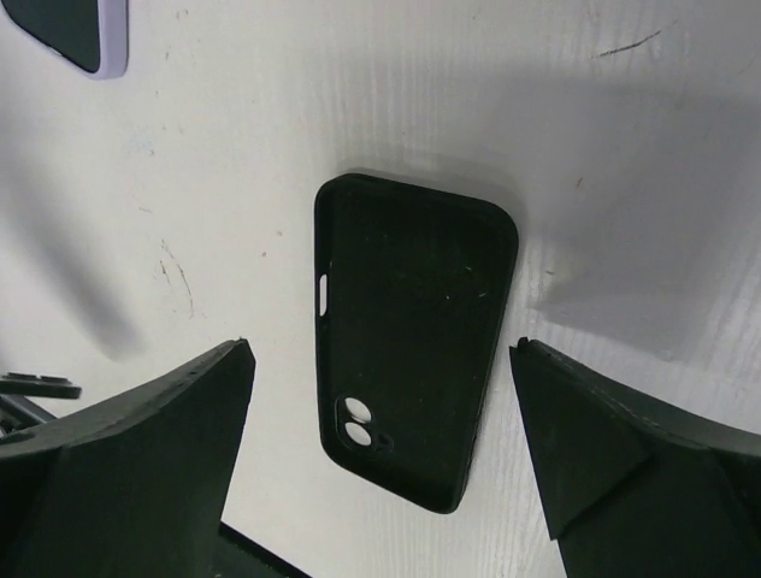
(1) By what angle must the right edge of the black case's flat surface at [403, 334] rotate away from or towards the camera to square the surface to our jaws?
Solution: turn it 30° away from the camera
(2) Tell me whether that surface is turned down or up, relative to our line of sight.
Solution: down
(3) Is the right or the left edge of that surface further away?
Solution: the left edge
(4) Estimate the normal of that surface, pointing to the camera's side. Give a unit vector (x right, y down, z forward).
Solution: x=-0.51, y=0.42, z=-0.75
